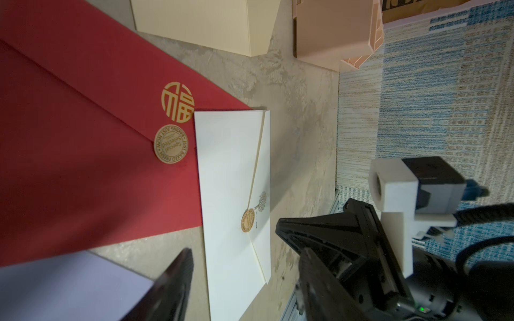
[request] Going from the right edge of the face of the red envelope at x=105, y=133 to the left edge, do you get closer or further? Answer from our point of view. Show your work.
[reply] Normal (right, down, forward): (0.83, 0.11, -0.55)
Result: closer
